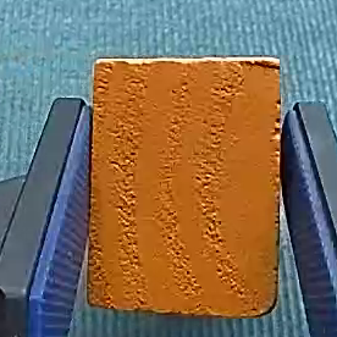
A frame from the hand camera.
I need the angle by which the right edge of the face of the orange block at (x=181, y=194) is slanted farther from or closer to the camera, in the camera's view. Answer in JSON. {"direction": "closer", "degrees": 5}
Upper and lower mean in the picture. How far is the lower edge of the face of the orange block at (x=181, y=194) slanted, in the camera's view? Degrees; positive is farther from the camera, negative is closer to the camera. 6
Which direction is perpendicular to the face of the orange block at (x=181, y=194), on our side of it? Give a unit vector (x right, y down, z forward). [-0.10, 0.07, -0.99]
